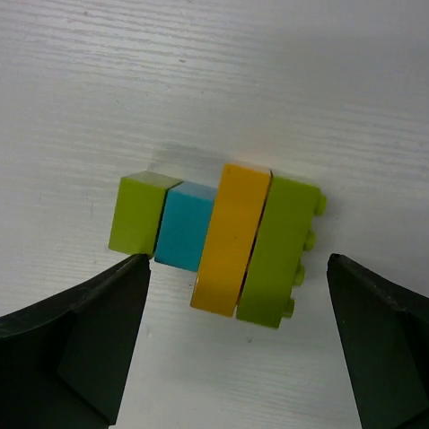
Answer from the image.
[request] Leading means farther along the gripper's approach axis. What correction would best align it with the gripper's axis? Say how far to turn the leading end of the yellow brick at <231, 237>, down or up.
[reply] Turn it down by 53 degrees
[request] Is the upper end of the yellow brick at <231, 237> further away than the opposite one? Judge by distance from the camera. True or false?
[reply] False
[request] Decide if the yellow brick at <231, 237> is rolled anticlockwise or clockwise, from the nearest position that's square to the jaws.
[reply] Clockwise
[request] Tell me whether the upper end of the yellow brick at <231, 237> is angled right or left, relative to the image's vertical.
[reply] Right
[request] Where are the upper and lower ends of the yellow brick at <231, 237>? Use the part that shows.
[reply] <250, 165> and <211, 312>
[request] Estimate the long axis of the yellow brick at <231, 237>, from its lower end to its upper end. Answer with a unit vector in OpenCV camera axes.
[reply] [0.24, -0.95, -0.22]
